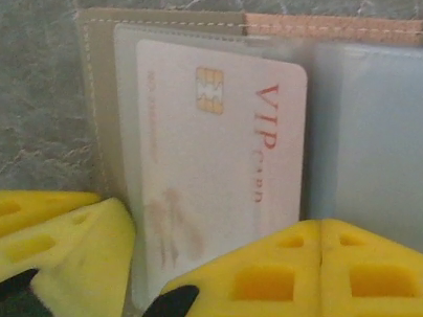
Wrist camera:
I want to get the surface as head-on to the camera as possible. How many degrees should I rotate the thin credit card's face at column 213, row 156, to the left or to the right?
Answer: Turn it 45° to the right.
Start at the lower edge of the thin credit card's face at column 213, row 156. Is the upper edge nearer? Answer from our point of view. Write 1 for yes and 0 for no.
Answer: 1
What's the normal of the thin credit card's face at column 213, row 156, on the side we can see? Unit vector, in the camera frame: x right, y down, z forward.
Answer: [-0.68, 0.29, -0.67]
